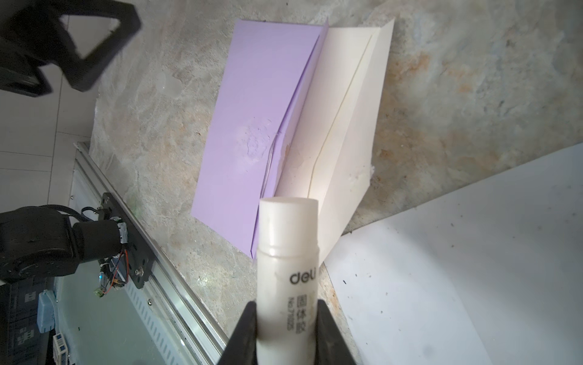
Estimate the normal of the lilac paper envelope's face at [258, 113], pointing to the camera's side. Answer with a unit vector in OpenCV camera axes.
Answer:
(-0.40, -0.01, -0.91)
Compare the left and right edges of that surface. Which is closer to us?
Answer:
the right edge
